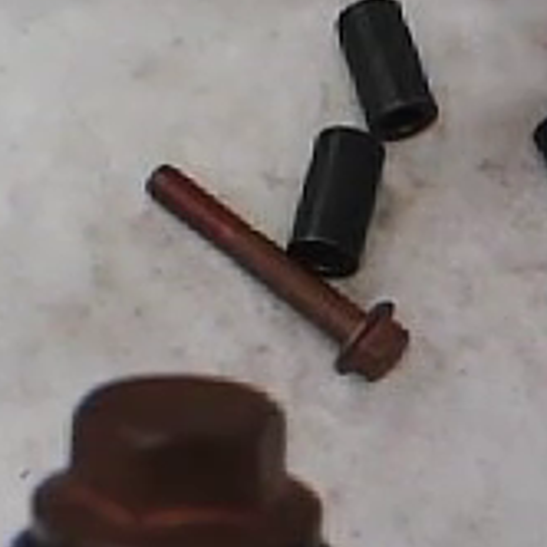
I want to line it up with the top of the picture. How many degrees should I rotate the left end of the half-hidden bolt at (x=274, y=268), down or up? turn it down by 38 degrees
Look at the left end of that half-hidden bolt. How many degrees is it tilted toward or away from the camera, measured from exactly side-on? away from the camera by 19 degrees
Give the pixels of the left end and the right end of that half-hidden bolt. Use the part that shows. (x=152, y=175) and (x=397, y=364)
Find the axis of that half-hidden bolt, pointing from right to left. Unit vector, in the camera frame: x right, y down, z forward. x=-0.75, y=-0.58, z=0.32
